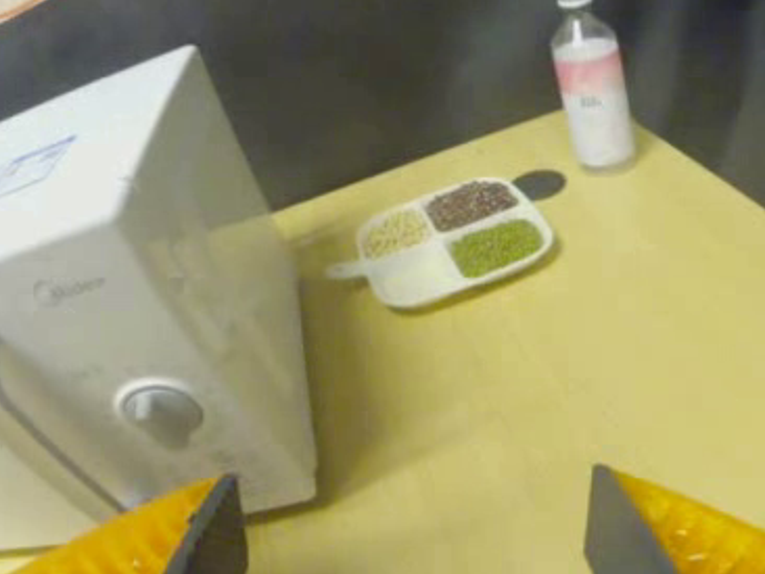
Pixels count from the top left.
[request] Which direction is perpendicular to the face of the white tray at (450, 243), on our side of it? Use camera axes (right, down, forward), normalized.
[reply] x=-0.35, y=-0.66, z=-0.66
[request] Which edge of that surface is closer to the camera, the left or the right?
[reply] right
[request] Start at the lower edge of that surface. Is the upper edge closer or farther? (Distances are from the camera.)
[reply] farther
